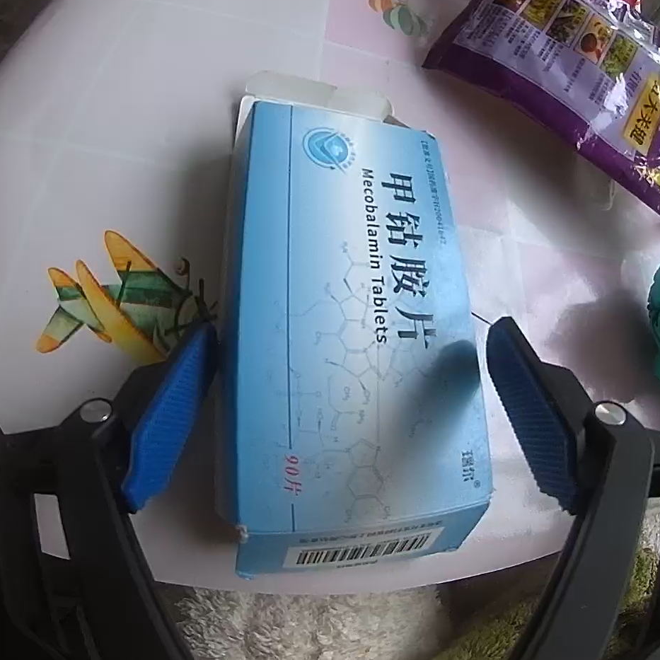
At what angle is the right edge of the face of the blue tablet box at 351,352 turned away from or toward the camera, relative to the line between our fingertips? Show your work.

Normal (right, down, forward): (0.27, -0.27, -0.92)
Line between the fingertips: (1.00, 0.01, -0.02)
Result: away from the camera by 17 degrees

